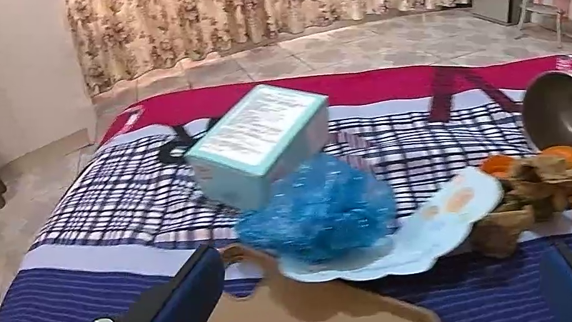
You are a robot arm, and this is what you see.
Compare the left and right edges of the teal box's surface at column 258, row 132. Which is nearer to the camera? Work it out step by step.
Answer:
Normal (right, down, forward): [-0.13, -0.75, -0.65]
Result: the right edge
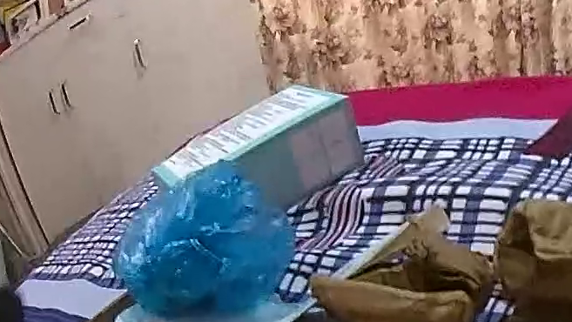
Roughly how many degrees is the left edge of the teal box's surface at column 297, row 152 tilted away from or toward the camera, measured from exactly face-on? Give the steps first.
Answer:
Normal (right, down, forward): [0.42, 0.17, -0.89]
Result: toward the camera by 26 deg
